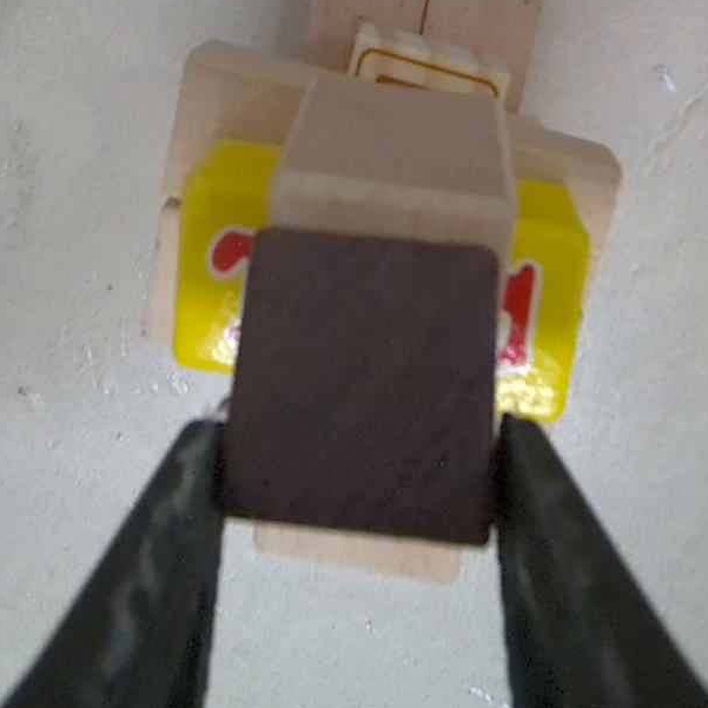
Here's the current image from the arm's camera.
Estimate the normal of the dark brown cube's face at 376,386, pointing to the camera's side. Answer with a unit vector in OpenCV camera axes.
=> [-0.02, 0.01, -1.00]
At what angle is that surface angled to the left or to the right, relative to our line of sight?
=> 0 degrees
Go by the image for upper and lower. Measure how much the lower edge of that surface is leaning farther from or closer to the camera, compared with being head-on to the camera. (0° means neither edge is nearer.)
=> farther from the camera by 3 degrees
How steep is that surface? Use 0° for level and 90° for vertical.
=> 31 degrees
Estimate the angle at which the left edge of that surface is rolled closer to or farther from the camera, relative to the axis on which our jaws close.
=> farther from the camera by 1 degree
